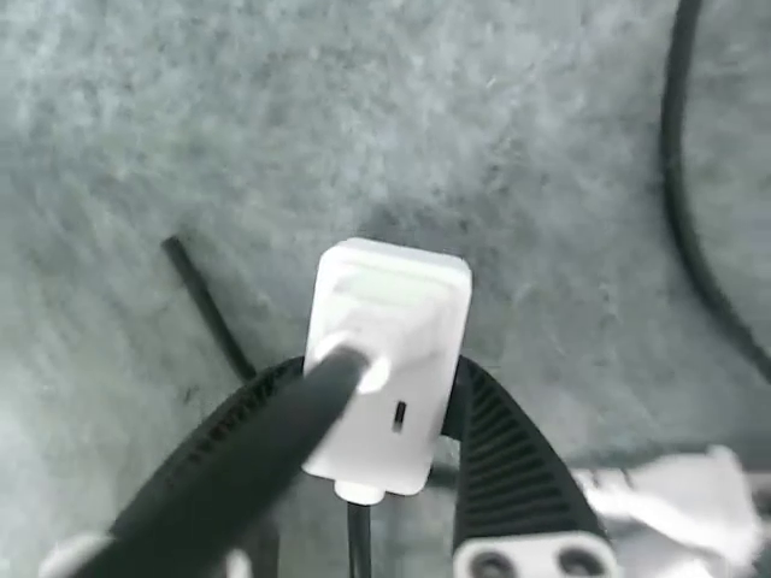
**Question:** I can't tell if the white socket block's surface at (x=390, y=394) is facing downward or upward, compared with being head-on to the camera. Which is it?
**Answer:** Down.

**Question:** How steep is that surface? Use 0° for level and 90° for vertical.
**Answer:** 6°.

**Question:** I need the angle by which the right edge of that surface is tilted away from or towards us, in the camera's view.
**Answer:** Towards by 1°.

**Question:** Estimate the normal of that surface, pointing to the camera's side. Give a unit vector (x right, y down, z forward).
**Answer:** [-0.03, 0.18, -0.98]

